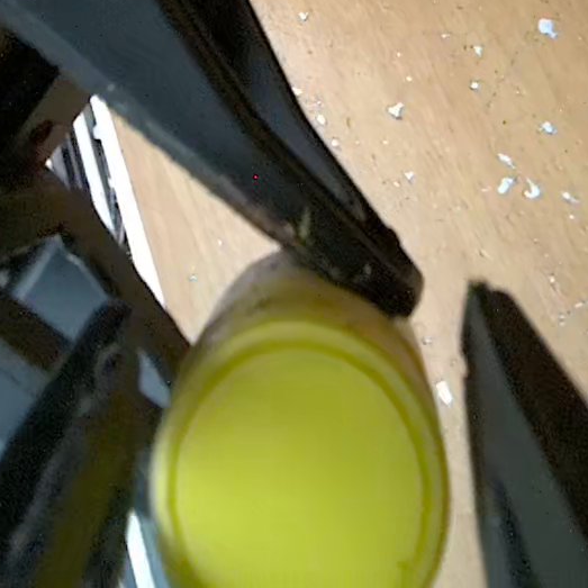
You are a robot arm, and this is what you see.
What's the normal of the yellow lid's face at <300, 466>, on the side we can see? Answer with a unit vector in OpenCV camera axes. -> [-0.05, 0.26, -0.96]
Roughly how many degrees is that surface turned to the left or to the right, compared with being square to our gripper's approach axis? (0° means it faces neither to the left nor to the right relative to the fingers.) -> 5 deg left
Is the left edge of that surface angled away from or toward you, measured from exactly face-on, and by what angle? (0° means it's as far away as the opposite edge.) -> 3 deg away
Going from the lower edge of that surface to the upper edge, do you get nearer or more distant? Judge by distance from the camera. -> Nearer
